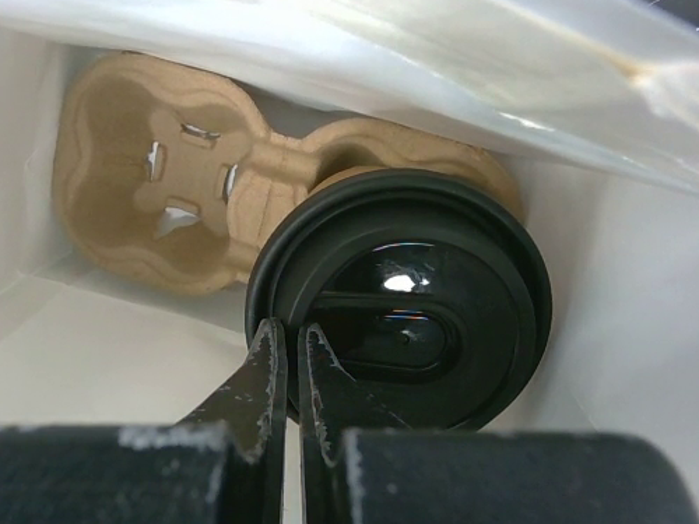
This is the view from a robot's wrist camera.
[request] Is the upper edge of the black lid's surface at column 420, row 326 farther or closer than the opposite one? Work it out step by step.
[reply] Normal (right, down, forward): [-0.01, 0.28, -0.96]
Result: Closer
